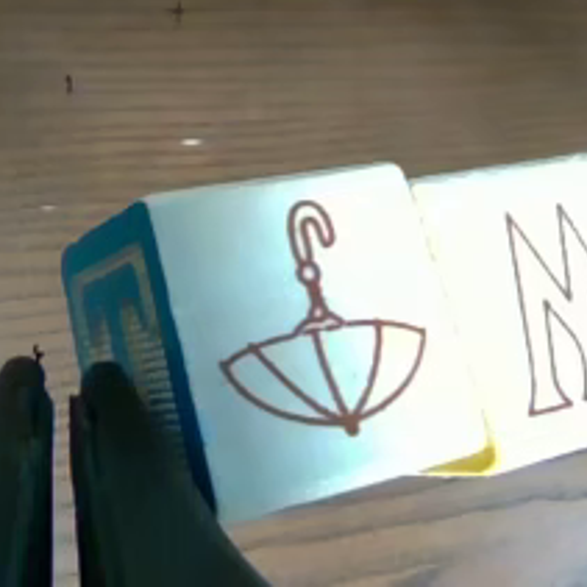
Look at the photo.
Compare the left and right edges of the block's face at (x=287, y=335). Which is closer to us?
The left edge.

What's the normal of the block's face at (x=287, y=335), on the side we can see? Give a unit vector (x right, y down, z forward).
x=0.47, y=-0.20, z=-0.86

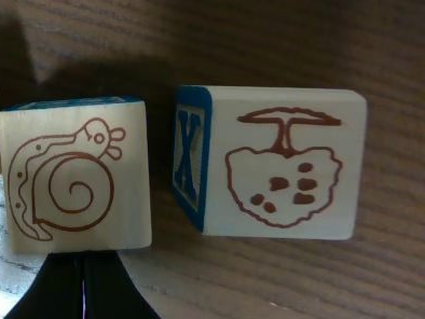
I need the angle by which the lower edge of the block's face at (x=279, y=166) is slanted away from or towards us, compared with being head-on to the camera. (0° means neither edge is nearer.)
15 degrees away from us.

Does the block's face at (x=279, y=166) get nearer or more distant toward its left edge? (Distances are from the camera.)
Nearer.

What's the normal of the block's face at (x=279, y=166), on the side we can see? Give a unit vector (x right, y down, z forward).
x=0.31, y=0.23, z=-0.92

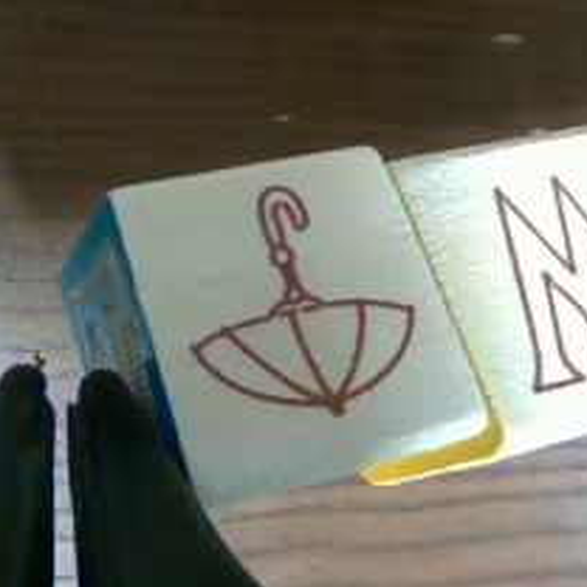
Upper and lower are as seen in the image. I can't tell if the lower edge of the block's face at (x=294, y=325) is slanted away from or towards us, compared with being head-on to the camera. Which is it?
Towards us.

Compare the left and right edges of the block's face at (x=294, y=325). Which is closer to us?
The left edge.

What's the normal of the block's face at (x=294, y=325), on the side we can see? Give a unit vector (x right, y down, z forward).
x=0.38, y=-0.29, z=-0.88

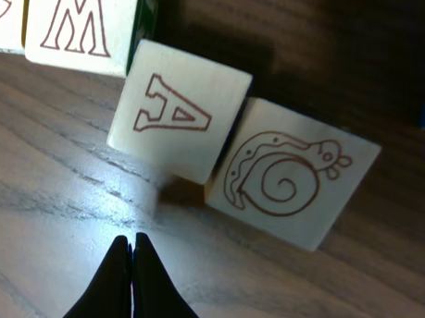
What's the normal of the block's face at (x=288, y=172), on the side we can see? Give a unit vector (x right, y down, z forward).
x=0.01, y=0.20, z=-0.98

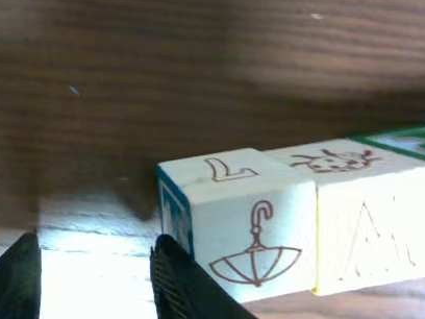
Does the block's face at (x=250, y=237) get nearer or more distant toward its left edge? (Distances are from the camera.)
Nearer.

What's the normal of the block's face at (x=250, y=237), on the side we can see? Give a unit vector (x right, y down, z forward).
x=0.40, y=0.21, z=-0.89

